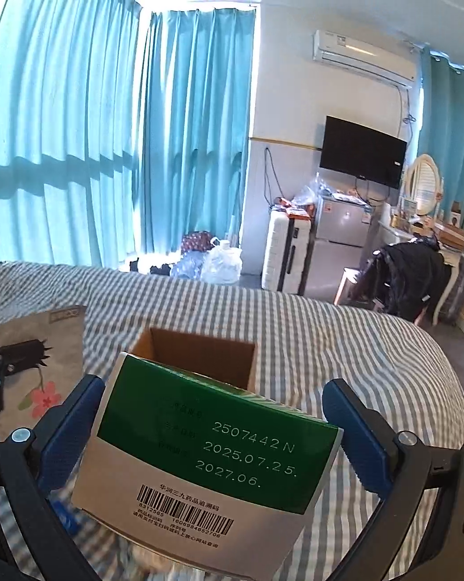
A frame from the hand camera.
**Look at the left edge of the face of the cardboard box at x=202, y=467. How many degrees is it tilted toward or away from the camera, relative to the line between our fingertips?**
away by 5 deg

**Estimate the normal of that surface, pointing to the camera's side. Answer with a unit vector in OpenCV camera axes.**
[-0.03, -0.41, -0.91]

